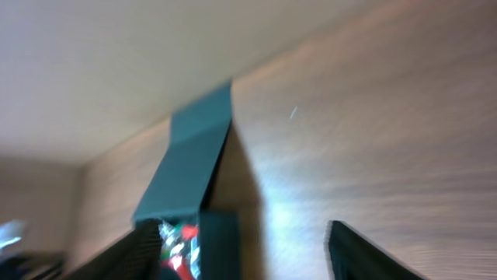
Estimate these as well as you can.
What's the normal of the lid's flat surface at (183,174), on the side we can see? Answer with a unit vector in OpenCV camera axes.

(-0.62, -0.60, -0.51)

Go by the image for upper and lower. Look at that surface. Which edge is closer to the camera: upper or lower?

Lower.

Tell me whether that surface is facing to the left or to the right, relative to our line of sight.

Left.

